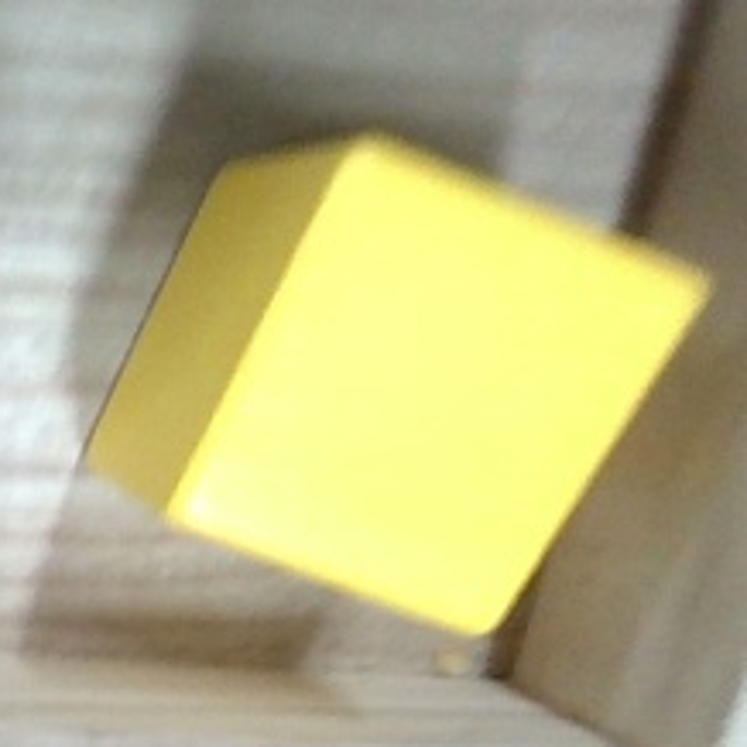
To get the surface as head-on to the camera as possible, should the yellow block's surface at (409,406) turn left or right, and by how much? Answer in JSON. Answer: {"turn": "left", "degrees": 26}
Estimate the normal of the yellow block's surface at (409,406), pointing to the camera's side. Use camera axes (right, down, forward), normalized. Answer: [0.42, 0.05, -0.91]
